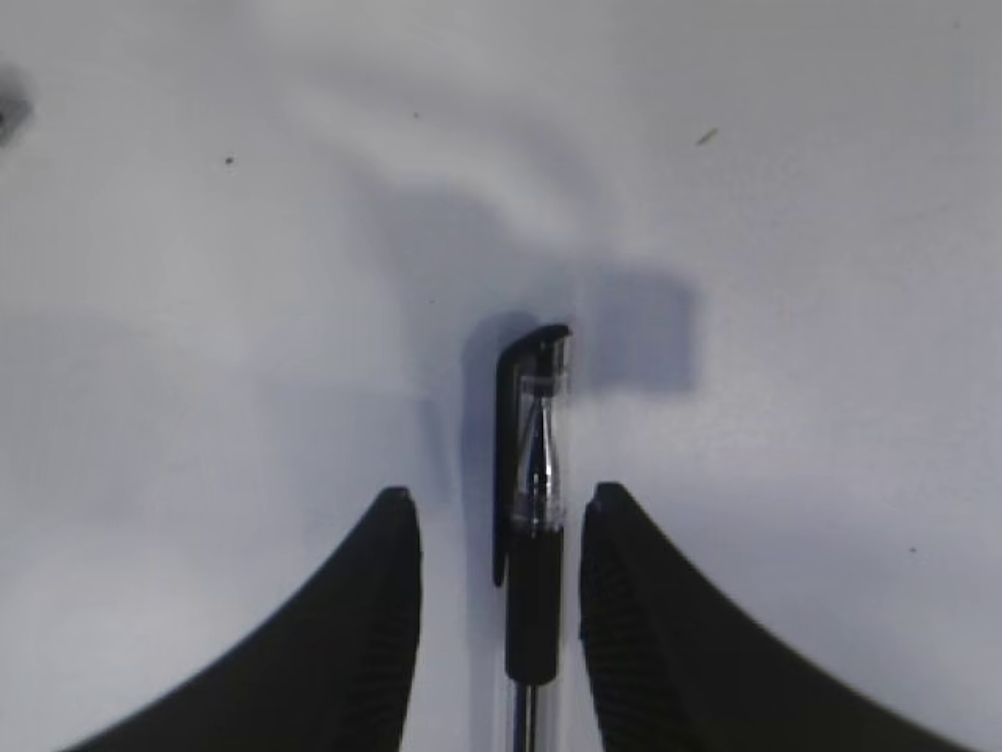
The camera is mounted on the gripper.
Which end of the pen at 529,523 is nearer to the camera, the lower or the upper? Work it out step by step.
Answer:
Ends: upper 526,324; lower 532,751
Axis, lower to upper (right, down, forward): x=-0.02, y=-0.97, z=-0.23
Result: Upper.
